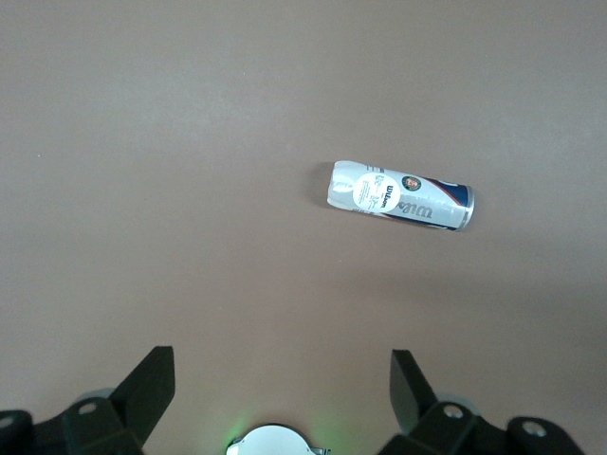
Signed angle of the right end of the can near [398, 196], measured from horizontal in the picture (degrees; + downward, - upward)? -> 12
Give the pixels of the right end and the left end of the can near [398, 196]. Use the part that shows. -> [472, 212] and [330, 181]
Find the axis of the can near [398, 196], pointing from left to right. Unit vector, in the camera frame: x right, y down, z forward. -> x=0.98, y=0.21, z=0.00
